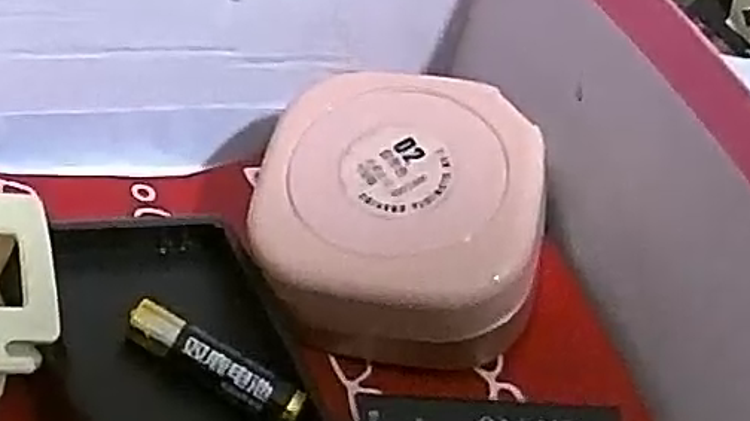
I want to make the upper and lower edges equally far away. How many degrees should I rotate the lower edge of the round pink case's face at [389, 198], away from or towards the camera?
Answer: turn it away from the camera by 40 deg
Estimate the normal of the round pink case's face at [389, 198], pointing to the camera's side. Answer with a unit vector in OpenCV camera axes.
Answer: x=-0.03, y=-0.63, z=-0.78
